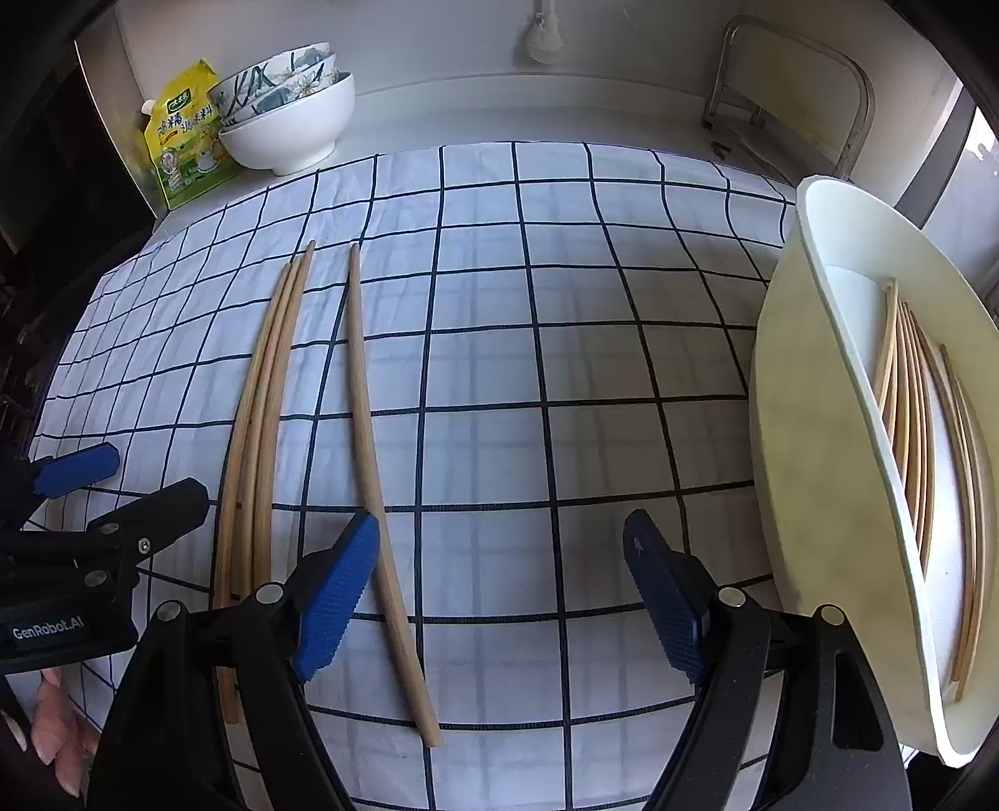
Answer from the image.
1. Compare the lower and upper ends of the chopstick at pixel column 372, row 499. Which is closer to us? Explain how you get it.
Ends: lower column 434, row 746; upper column 353, row 243
Axis, upper to lower (right, down, forward): (0.26, 0.85, -0.46)
Result: The lower end
